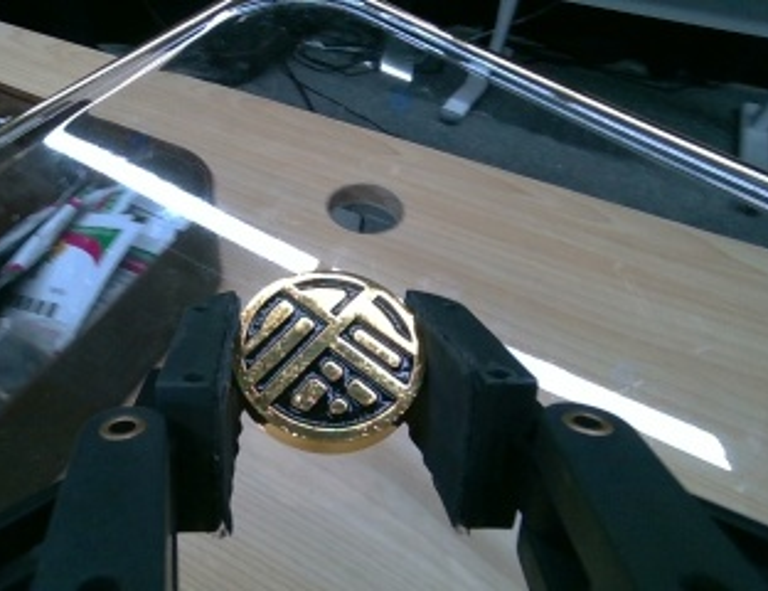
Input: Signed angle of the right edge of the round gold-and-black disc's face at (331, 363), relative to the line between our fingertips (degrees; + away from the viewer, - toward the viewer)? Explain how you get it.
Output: Normal (right, down, forward): [0.08, -0.53, -0.84]
Line between the fingertips: [0.98, 0.01, 0.21]
Result: -6
